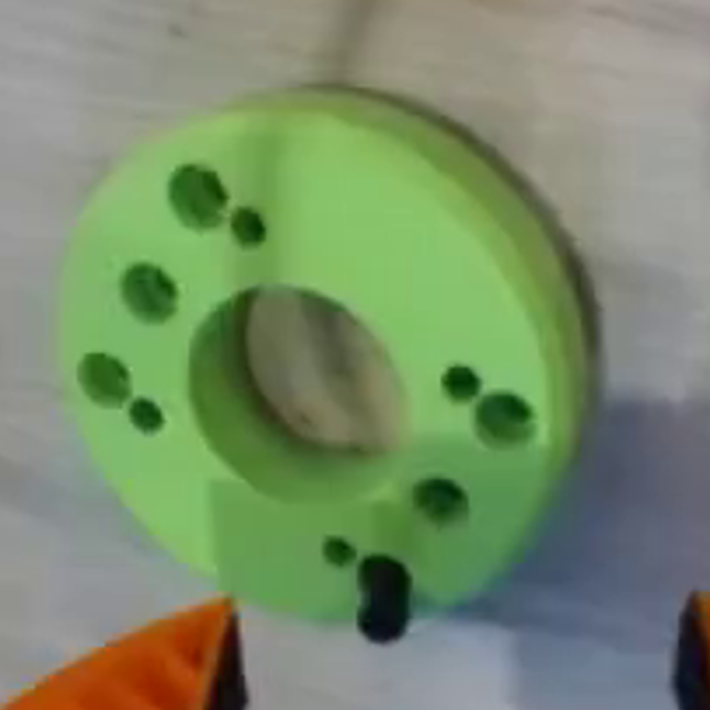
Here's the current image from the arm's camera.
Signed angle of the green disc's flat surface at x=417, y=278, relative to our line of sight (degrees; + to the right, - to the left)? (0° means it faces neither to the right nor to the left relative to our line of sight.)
-17
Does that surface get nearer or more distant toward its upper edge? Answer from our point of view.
nearer
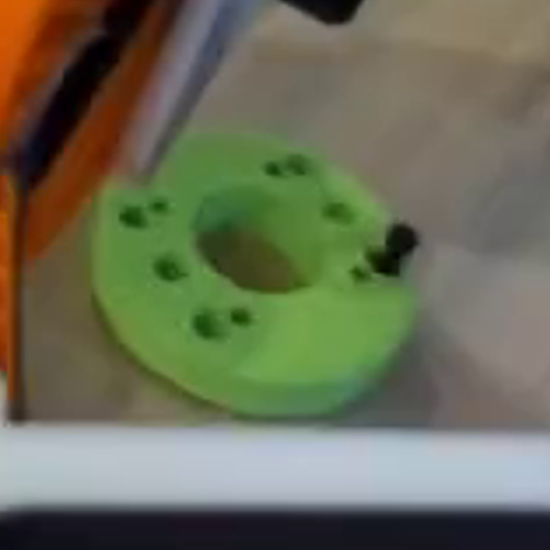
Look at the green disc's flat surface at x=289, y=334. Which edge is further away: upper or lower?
the upper edge
